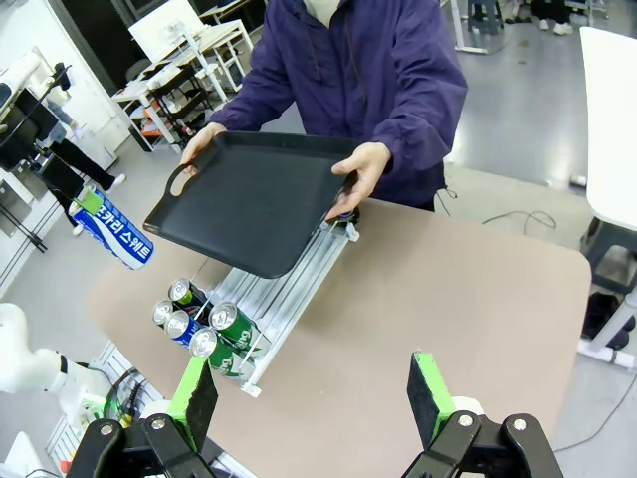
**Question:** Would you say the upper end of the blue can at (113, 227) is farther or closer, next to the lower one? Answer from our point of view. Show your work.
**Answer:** Ends: upper (80, 193); lower (147, 261)
Axis, lower to upper (right, down, forward): x=-0.26, y=-0.59, z=-0.77
Result: Closer.

